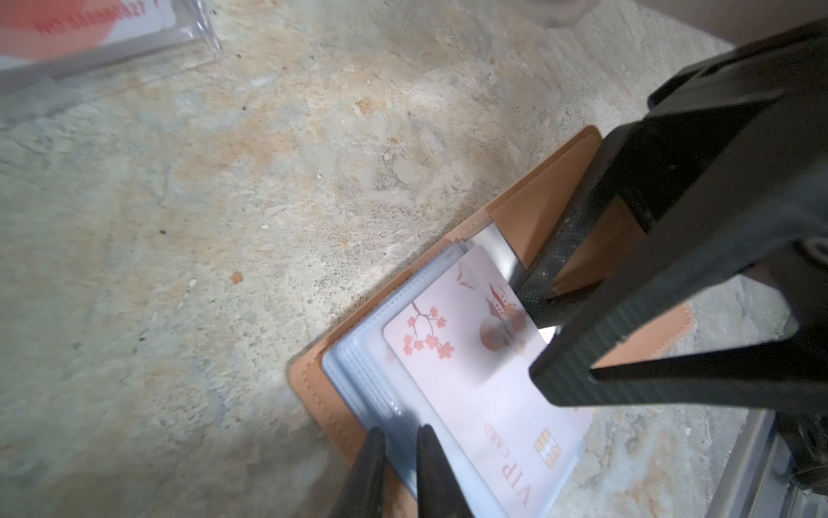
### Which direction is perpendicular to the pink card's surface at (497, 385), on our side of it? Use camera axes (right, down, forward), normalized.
(0.46, -0.26, -0.85)

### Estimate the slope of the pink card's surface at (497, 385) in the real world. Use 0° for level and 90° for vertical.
3°

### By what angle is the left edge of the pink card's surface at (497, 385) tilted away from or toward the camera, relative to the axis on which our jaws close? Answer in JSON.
{"direction": "toward", "degrees": 25}

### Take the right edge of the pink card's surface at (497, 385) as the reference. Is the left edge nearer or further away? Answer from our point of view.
Nearer

